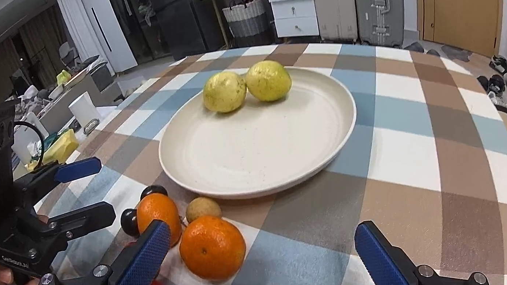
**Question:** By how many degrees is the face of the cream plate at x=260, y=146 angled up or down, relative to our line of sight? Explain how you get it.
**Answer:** Normal (right, down, forward): (-0.26, -0.73, -0.63)
Result: 48 deg up

